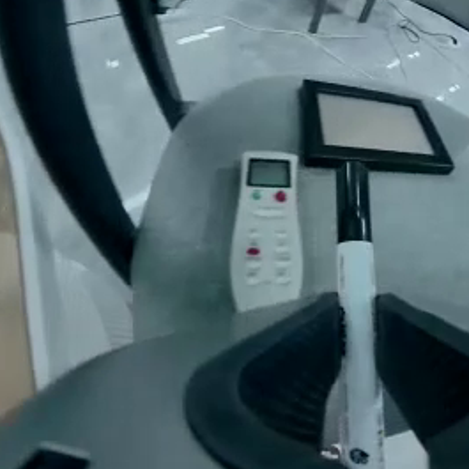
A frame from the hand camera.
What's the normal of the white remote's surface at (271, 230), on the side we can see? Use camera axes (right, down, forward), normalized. [-0.08, -0.45, -0.89]
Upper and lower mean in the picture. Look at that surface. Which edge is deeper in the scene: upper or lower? the upper edge
